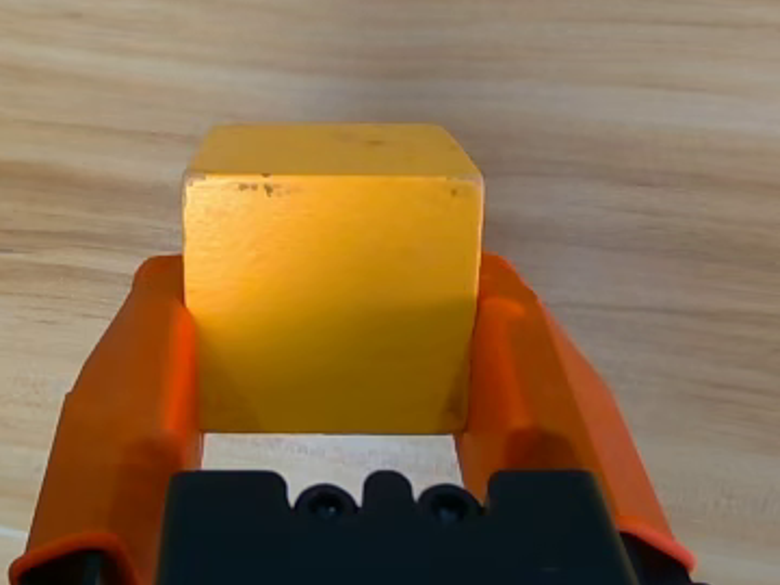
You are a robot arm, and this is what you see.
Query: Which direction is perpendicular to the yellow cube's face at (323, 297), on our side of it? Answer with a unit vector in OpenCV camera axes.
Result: x=0.08, y=0.33, z=-0.94
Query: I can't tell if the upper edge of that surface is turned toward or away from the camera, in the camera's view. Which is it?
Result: toward
